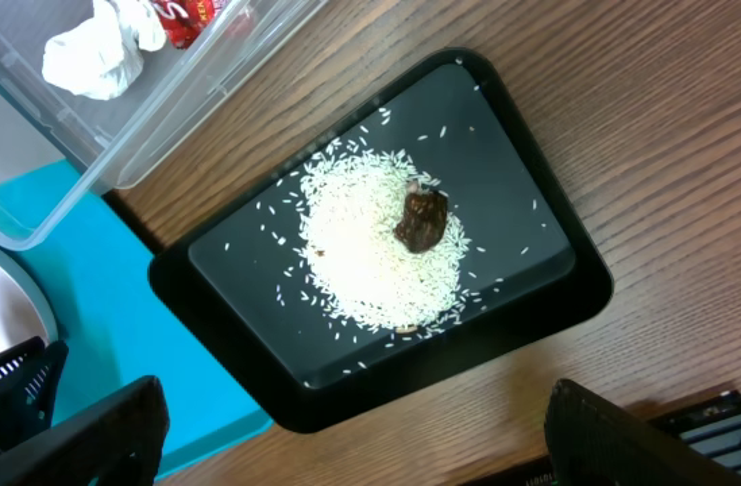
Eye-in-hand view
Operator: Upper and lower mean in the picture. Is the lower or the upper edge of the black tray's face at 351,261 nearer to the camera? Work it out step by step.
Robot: Normal (right, down, forward): x=-0.13, y=0.43, z=-0.90
Result: Upper.
